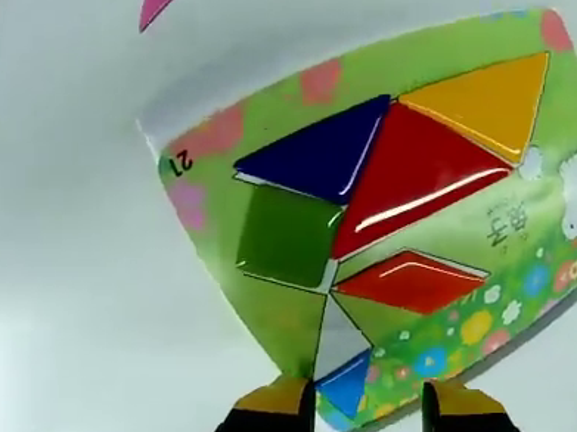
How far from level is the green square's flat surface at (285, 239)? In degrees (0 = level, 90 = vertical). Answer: 1 deg.
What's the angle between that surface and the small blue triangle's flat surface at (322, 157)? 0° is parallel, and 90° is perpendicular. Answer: 1 deg.
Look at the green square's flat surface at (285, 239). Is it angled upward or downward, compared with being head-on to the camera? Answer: Downward.
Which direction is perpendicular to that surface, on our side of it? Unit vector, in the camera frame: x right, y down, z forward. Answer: (-0.01, 0.18, -0.98)
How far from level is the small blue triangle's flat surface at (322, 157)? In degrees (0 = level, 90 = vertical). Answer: 1 deg.
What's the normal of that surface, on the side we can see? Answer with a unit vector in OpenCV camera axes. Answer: (-0.01, 0.17, -0.99)
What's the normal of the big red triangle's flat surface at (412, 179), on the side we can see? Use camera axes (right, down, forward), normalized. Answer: (0.00, 0.17, -0.98)
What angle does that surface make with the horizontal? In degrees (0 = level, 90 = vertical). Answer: 1 deg.
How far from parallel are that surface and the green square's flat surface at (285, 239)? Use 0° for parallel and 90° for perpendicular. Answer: 1 deg.
